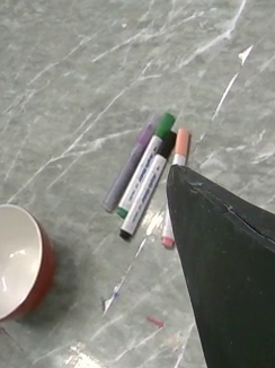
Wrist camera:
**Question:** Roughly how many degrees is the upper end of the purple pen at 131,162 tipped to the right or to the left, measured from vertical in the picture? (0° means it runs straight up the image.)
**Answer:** right by 28°

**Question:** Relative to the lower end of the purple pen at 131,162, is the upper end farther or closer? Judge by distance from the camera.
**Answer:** farther

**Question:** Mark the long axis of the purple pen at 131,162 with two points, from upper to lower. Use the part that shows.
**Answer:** 157,113 and 106,210

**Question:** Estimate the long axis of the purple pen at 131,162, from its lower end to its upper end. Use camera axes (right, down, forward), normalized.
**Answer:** x=0.45, y=-0.87, z=0.20

